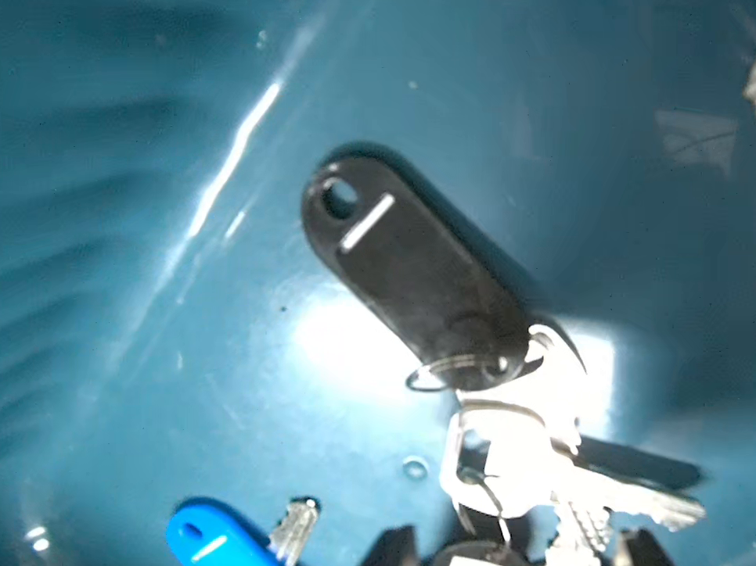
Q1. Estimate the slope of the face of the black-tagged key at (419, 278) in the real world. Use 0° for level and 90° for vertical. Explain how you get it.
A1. Normal (right, down, forward): [-0.35, 0.42, -0.84]
Up: [-0.38, 0.48, -0.79]
Result: 4 deg

